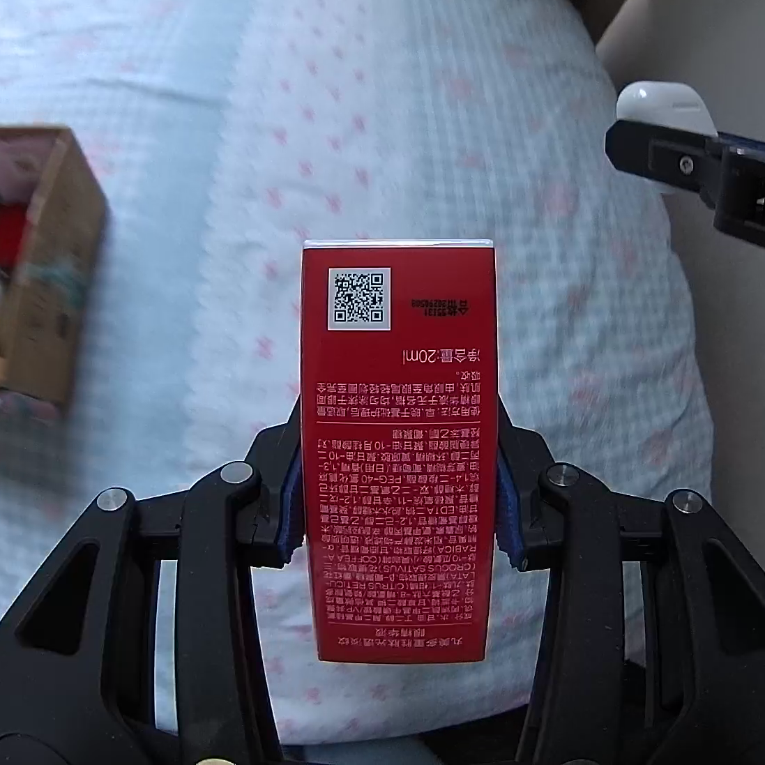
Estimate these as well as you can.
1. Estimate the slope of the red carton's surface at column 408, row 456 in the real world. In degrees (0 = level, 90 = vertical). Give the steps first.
Normal (right, down, forward): [-0.03, 0.08, -1.00]
Up: [0.23, -0.09, -0.97]
Result: 18°.
